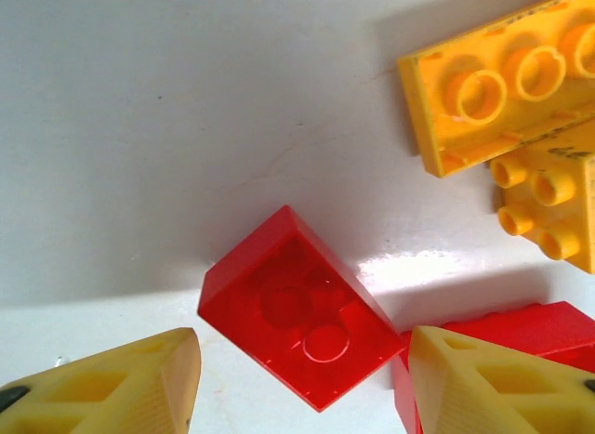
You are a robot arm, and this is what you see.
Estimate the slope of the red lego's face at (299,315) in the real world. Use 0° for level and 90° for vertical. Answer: 4 degrees
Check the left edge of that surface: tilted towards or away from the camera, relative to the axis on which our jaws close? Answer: towards the camera
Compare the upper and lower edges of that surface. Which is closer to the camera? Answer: the upper edge
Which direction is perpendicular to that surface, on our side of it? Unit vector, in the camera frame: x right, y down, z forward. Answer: [0.13, 0.27, -0.95]
